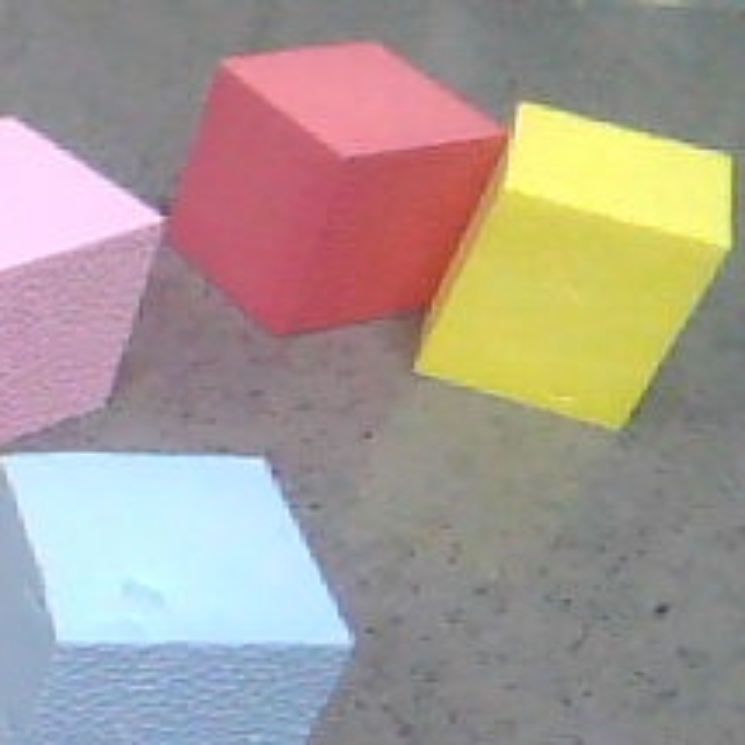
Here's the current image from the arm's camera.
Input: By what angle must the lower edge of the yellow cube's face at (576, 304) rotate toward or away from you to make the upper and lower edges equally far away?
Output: turn it 29° toward me
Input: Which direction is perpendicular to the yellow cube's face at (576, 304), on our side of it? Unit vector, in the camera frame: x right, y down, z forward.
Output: [-0.13, 0.51, -0.85]
